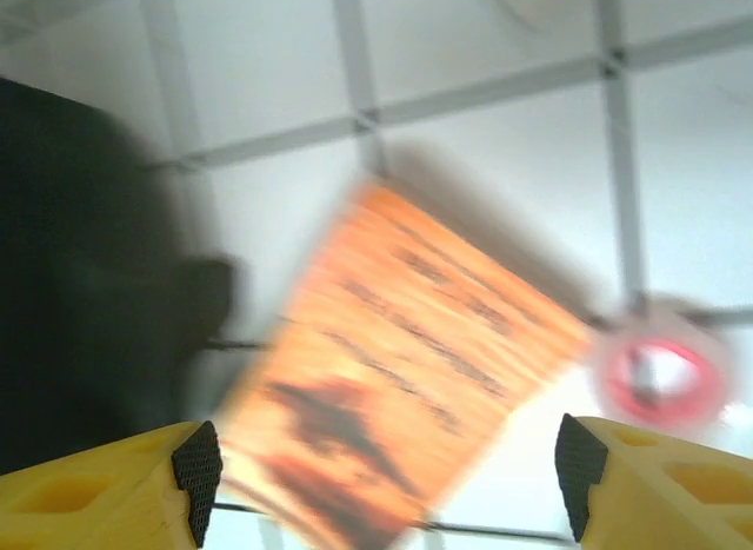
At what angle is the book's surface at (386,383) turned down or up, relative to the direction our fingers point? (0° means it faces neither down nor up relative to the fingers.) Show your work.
Normal (right, down, forward): x=-0.28, y=0.25, z=-0.93
Fingers: x=0.00, y=-0.45, z=0.89
Result: Up by 12 degrees
